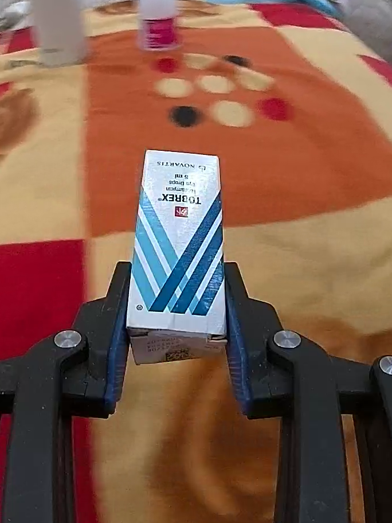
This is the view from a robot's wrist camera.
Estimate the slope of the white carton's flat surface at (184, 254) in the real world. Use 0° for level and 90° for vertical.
9 degrees
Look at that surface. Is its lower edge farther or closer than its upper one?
closer
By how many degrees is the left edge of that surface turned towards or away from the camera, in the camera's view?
towards by 7 degrees
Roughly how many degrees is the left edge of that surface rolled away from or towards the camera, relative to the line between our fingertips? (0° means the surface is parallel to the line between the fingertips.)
towards by 4 degrees
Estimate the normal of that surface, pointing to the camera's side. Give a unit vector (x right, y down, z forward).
[0.13, -0.48, -0.87]
